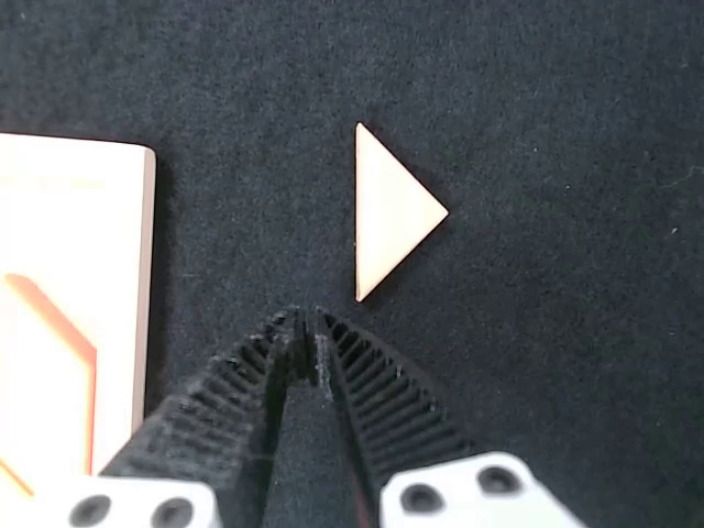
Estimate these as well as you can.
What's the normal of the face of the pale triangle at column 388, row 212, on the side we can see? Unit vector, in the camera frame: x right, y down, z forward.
x=0.03, y=0.02, z=-1.00

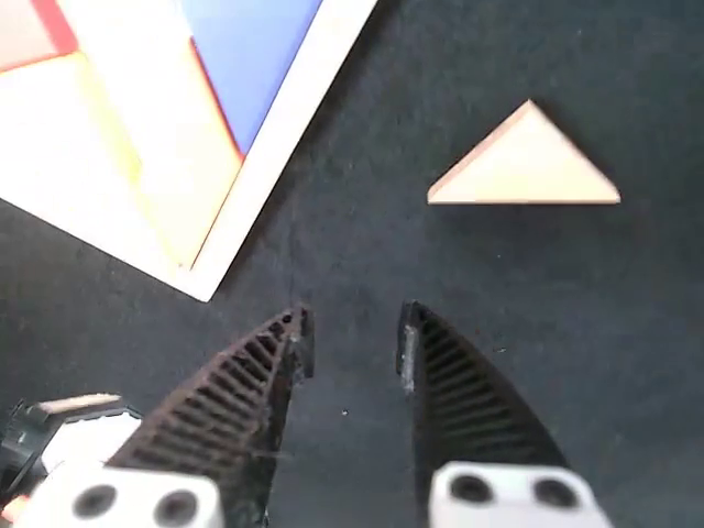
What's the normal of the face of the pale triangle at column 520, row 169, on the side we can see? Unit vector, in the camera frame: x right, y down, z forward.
x=-0.13, y=0.63, z=-0.76

